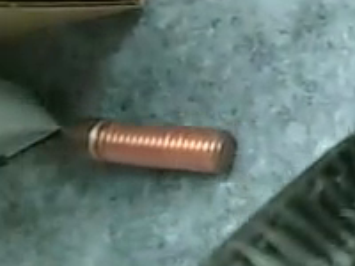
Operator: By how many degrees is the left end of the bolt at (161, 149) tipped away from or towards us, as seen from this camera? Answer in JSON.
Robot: {"direction": "away", "degrees": 36}
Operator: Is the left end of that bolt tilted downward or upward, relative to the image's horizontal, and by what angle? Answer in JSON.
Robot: {"direction": "up", "degrees": 5}
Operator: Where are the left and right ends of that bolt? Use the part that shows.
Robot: (83, 142) and (235, 155)
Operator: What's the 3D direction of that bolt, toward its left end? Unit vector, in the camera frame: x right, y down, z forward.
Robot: (-0.81, -0.10, 0.57)
